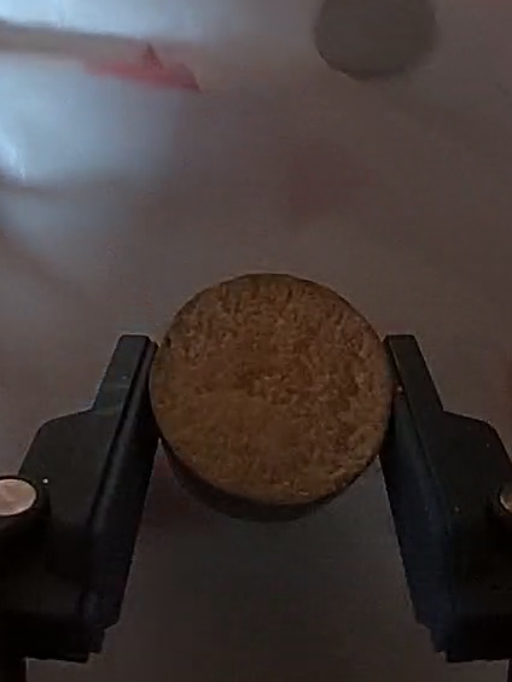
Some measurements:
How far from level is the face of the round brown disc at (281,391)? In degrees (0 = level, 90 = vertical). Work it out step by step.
Normal (right, down, forward): x=-0.01, y=-0.35, z=-0.94
Up: x=0.08, y=-0.34, z=-0.93
Result: 6 deg

